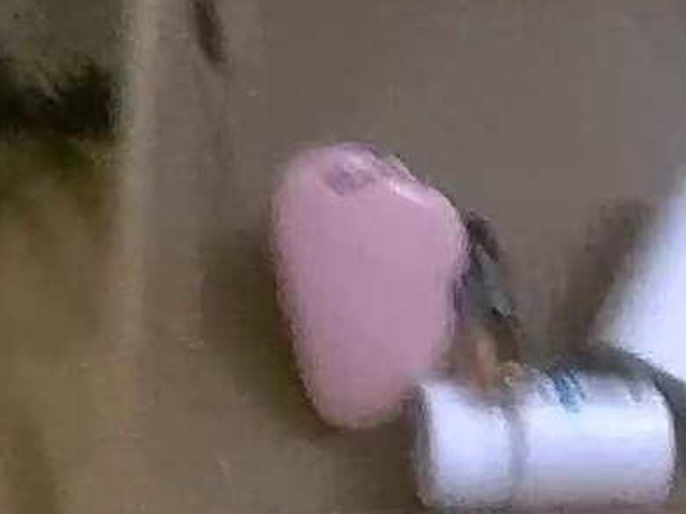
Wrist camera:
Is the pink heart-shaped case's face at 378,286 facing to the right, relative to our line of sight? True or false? true
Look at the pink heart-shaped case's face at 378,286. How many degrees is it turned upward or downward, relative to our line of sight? 8 degrees downward
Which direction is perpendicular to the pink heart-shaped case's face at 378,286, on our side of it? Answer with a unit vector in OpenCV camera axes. [0.14, 0.10, -0.99]
